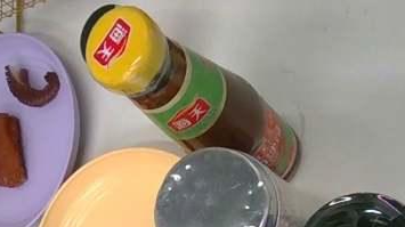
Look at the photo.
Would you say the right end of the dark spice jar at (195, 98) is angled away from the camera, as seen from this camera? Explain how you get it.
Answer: Ends: right (300, 161); left (82, 31)
Axis, left to right (right, down, forward): [0.57, 0.31, 0.76]
Result: yep
